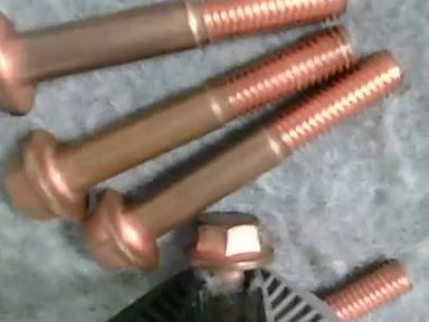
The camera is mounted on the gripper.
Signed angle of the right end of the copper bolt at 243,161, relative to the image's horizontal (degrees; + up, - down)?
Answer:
33
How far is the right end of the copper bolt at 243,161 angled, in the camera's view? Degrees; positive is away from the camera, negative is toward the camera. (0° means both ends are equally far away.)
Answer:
-9
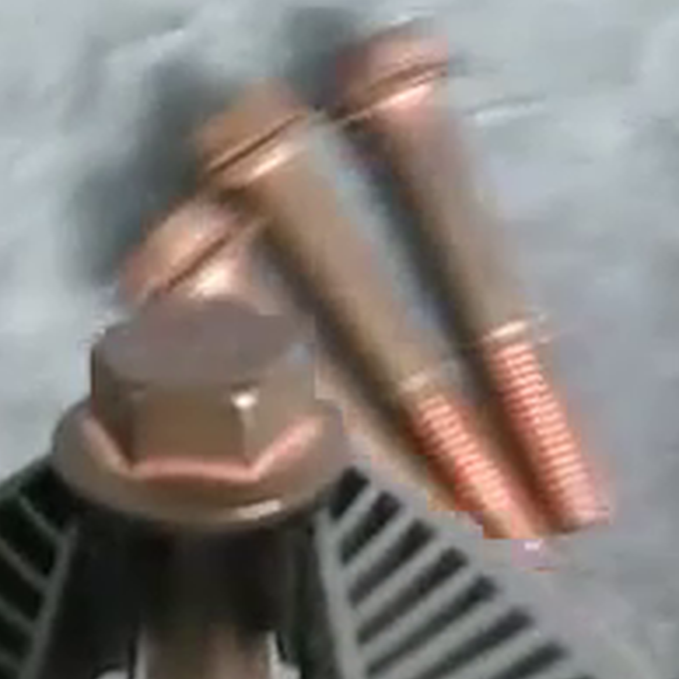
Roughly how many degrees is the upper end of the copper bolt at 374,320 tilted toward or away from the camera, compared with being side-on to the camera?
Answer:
5 degrees toward
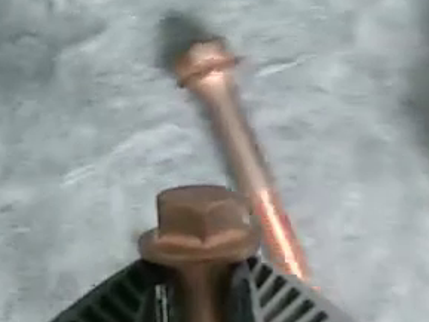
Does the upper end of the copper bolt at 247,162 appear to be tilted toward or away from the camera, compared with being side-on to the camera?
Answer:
Toward
